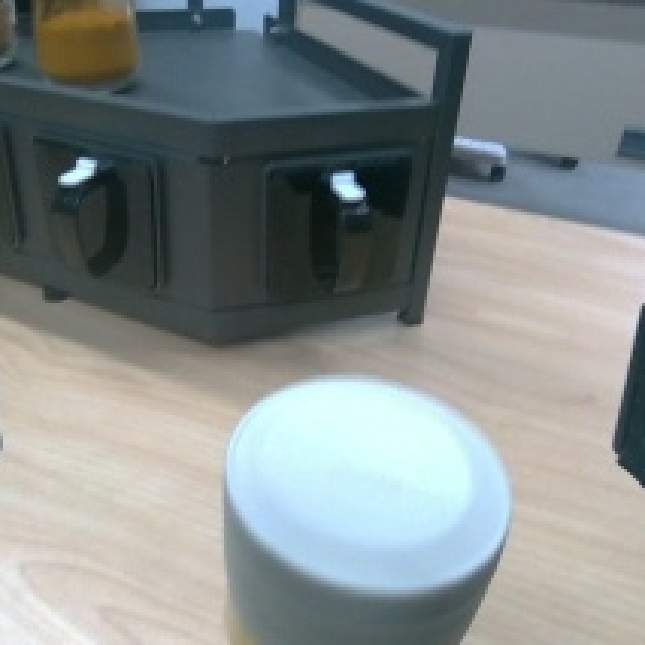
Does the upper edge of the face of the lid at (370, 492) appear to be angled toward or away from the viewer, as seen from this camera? Away
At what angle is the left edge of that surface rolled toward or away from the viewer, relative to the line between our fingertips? Toward by 1°
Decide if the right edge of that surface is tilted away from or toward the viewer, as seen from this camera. Away
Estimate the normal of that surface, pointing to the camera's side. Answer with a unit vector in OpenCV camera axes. [0.09, -0.81, -0.58]
